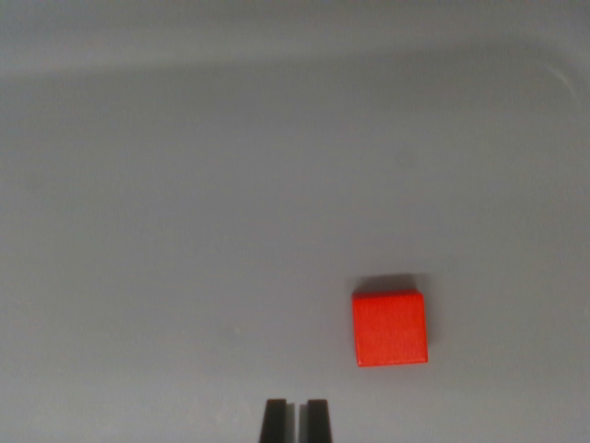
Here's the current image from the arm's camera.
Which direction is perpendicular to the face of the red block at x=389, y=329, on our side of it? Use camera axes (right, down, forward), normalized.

[-0.02, 0.03, -1.00]

